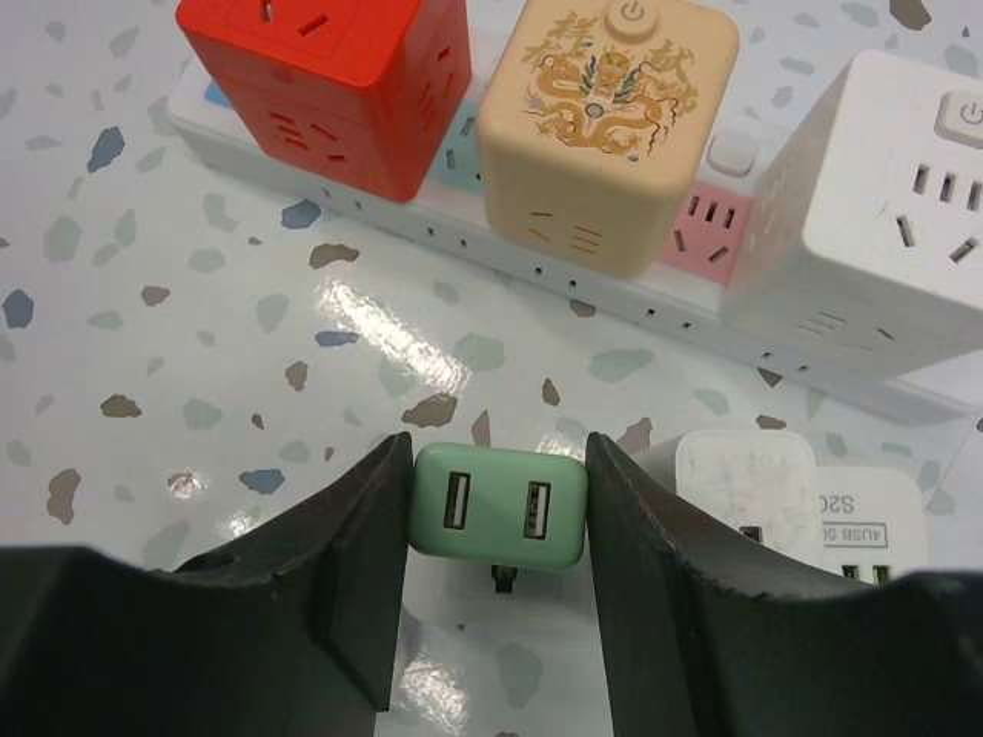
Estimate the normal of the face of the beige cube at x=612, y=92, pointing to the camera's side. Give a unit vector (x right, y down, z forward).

[-0.06, -0.21, -0.98]

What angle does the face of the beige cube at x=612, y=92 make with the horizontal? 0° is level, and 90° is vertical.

2 degrees

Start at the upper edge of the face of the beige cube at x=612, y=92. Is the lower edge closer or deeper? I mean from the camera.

Closer

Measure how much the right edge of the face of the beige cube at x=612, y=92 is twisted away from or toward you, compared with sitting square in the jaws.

2 degrees toward

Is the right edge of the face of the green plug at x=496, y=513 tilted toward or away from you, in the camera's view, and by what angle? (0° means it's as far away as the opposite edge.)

4 degrees toward

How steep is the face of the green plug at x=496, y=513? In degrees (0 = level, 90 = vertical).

6 degrees

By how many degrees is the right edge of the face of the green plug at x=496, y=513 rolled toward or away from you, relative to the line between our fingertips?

3 degrees toward

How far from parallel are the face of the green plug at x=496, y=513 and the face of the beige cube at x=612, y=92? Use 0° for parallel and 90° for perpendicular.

4 degrees

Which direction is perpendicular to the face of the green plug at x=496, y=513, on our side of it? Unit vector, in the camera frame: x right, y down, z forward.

[-0.07, -0.14, -0.99]

